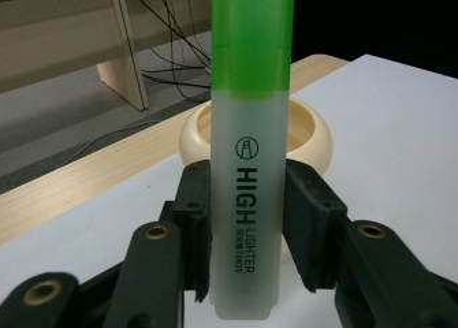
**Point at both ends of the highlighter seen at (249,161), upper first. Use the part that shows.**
(255,0) and (242,320)

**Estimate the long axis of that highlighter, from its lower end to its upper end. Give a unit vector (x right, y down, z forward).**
[0.02, -0.97, -0.23]

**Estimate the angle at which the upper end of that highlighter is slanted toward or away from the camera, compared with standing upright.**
Away by 30°

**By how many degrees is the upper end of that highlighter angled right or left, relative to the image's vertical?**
Right by 2°

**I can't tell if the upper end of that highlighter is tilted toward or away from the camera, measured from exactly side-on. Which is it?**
Toward

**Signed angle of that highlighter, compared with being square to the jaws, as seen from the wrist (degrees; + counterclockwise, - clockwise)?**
-1

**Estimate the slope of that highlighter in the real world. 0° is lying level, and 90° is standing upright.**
60°

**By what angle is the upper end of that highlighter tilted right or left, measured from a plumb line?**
0°

